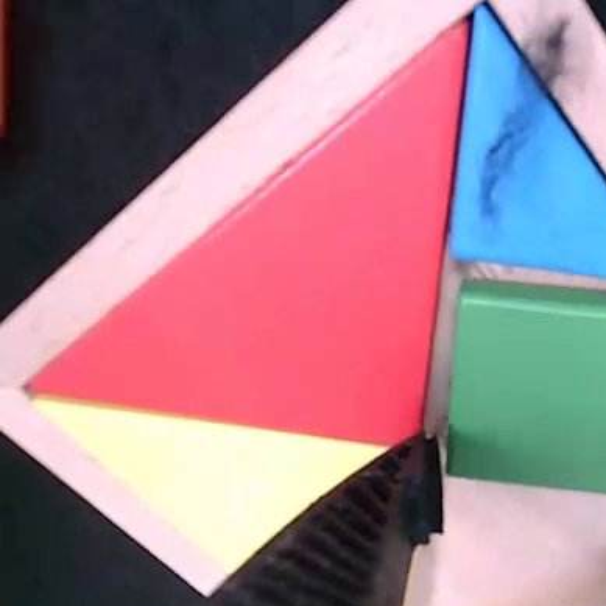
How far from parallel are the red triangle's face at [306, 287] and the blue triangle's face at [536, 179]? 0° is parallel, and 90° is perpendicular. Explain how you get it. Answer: Normal (right, down, forward): (-0.25, 0.39, -0.89)
Other normal: (-0.27, 0.33, -0.90)
Result: 4 degrees.
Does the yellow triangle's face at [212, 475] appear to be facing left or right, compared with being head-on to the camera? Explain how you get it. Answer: Normal (right, down, forward): (-0.25, 0.38, -0.89)
Result: Left.
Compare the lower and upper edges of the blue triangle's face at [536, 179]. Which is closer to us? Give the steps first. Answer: Normal (right, down, forward): (-0.27, 0.33, -0.90)
Result: The upper edge.
